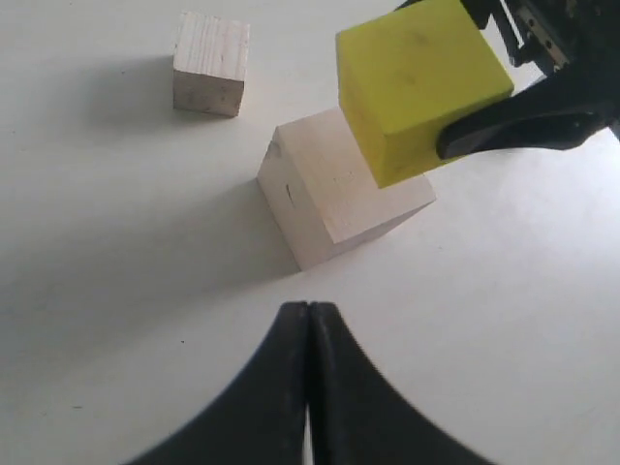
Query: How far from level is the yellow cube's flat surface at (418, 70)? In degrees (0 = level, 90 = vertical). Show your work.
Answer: Normal (right, down, forward): (-0.14, -0.23, -0.96)
Up: (0.25, -0.29, -0.92)
Result: 23 degrees.
